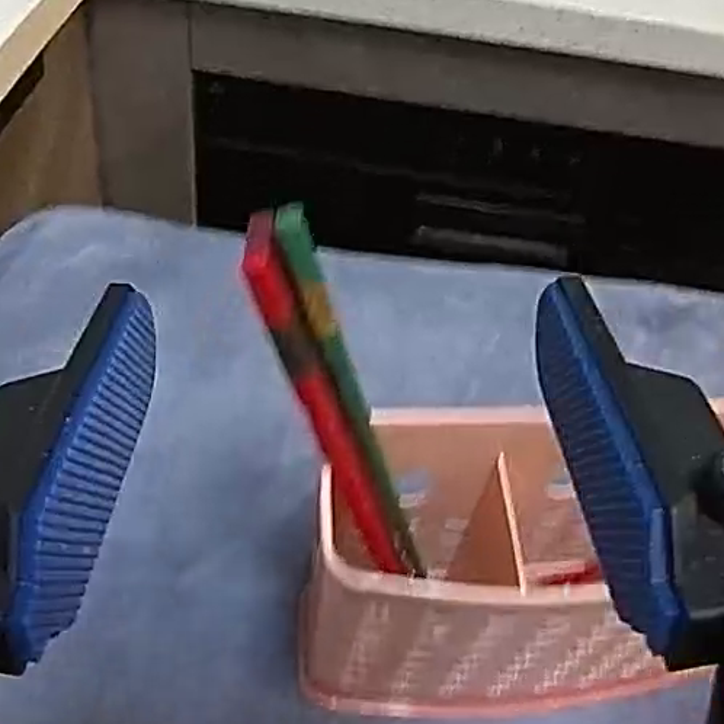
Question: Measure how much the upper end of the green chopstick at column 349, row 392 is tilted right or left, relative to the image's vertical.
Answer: 20 degrees left

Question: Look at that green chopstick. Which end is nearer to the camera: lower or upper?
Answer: the upper end

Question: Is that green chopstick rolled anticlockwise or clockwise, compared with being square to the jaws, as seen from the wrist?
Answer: anticlockwise

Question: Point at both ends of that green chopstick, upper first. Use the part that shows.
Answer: column 282, row 206 and column 419, row 576

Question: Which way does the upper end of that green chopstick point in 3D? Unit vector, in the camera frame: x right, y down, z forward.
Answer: (-0.24, -0.72, -0.65)

